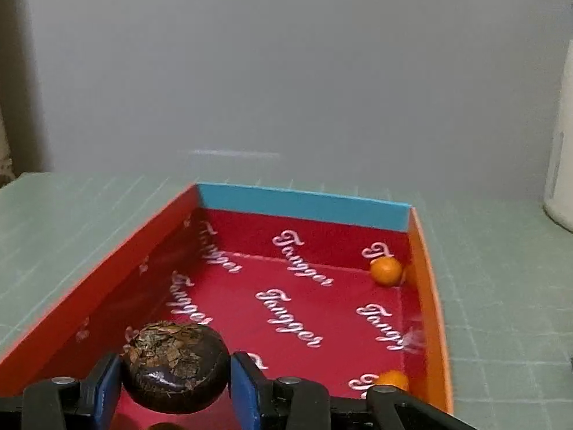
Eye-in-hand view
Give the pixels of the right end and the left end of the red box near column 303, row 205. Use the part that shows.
column 408, row 220 and column 196, row 193
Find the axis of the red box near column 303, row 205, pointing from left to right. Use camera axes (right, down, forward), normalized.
[0.98, 0.12, -0.16]
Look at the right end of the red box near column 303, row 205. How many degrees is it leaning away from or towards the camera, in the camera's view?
towards by 8 deg
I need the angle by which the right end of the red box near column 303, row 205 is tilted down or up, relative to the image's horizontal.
down by 7 deg
